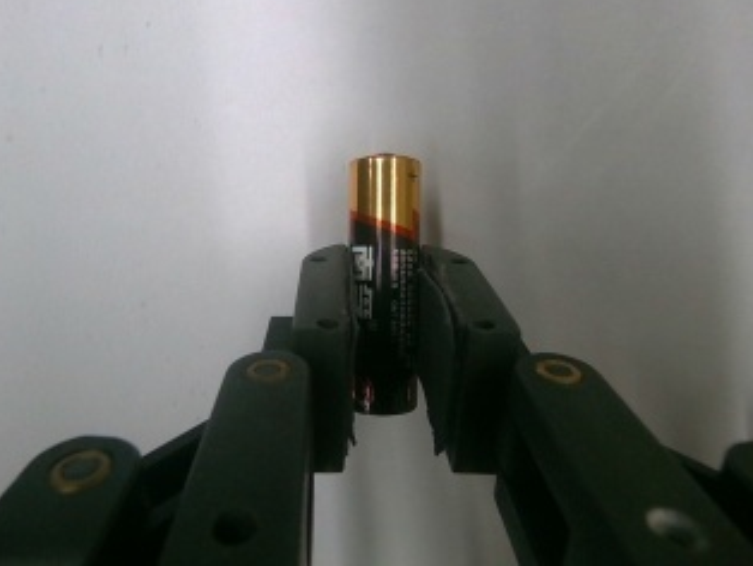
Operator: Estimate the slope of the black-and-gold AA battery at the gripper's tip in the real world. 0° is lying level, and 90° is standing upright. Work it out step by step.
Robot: Ends: lower <384, 413>; upper <387, 154>
Axis, upper to lower (right, down, forward): [-0.01, 0.99, 0.16]
Up: [0.04, 0.05, -1.00]
Result: 6 degrees
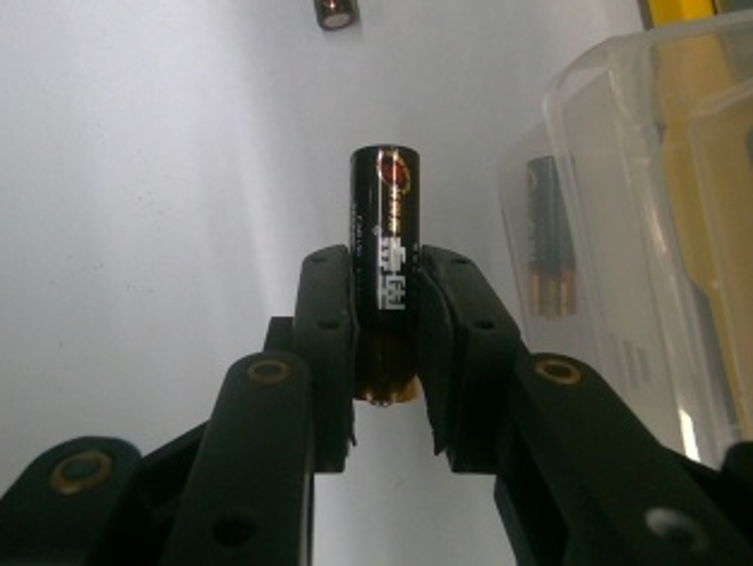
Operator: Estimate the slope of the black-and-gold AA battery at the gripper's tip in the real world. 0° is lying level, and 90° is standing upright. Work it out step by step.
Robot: Ends: upper <386, 147>; lower <387, 404>
Axis, lower to upper (right, down, forward): [0.00, -1.00, 0.00]
Up: [0.13, -0.01, -0.99]
Result: 0 degrees
